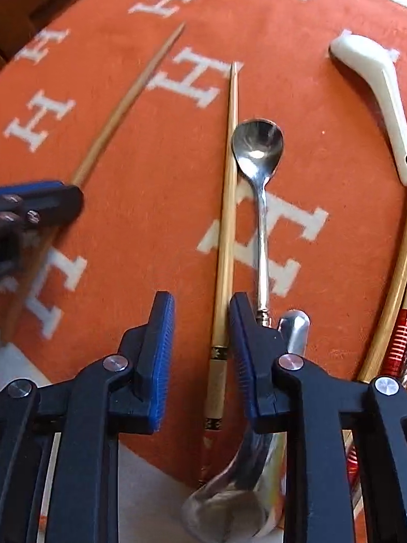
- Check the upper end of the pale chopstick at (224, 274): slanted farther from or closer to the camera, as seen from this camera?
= farther
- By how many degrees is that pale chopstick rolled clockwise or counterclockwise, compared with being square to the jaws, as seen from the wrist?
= 5° CW
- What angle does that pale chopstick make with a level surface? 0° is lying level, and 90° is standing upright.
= 1°
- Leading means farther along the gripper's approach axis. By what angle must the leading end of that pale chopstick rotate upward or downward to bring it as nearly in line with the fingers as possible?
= turn it 56° down
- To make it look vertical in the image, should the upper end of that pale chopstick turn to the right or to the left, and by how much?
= turn it 4° left
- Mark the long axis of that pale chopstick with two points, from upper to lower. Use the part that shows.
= (233, 62) and (206, 484)
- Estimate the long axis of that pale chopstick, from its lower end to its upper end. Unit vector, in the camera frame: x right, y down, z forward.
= (0.08, -0.98, 0.19)
